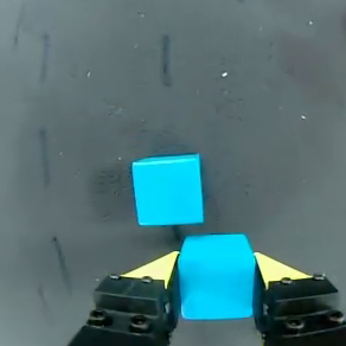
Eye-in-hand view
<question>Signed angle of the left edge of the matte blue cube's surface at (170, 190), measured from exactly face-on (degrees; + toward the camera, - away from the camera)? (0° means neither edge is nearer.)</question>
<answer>-7</answer>
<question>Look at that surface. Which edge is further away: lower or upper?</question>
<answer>The lower edge</answer>
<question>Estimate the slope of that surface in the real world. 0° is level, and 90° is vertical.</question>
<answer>0 degrees</answer>
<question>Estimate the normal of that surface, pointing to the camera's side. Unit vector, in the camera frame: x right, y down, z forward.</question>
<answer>(-0.12, 0.11, -0.99)</answer>
